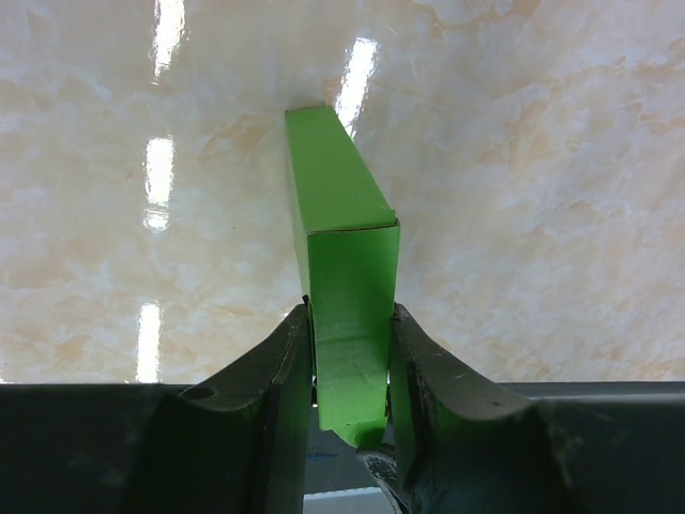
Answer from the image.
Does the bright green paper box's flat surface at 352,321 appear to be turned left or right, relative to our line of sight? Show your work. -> Normal (right, down, forward): (0.16, 0.56, -0.81)
Result: right
